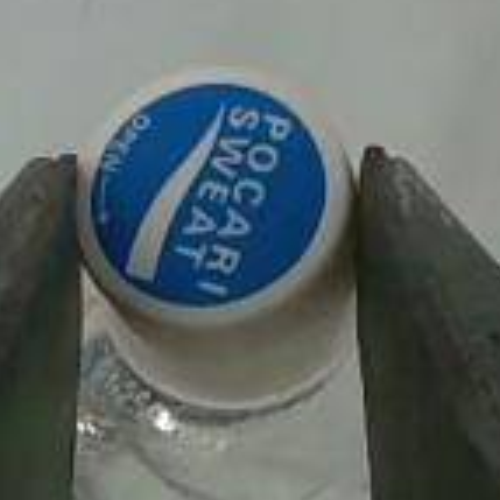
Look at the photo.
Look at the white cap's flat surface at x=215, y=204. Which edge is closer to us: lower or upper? Lower
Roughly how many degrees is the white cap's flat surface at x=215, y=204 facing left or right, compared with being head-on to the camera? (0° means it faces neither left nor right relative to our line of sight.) Left by 4°
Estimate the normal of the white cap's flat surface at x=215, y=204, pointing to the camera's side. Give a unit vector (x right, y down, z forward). (-0.04, -0.18, -0.98)
